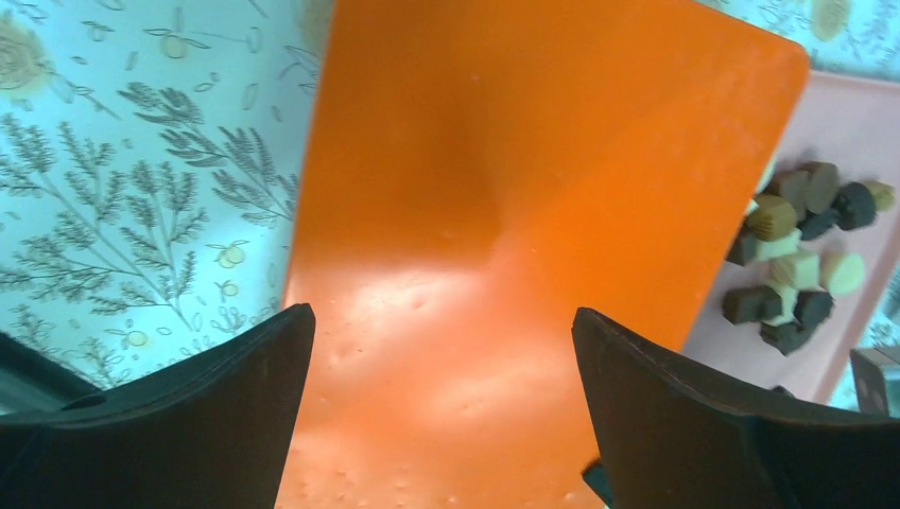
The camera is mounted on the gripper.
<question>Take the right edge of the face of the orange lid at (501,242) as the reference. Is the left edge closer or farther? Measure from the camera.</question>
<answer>Closer</answer>
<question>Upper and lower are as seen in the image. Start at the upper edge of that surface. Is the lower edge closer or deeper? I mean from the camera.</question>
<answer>Deeper</answer>
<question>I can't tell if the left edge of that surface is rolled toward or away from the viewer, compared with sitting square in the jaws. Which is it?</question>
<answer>Toward</answer>
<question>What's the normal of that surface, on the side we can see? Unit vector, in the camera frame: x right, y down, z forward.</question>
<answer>x=0.20, y=0.35, z=-0.92</answer>
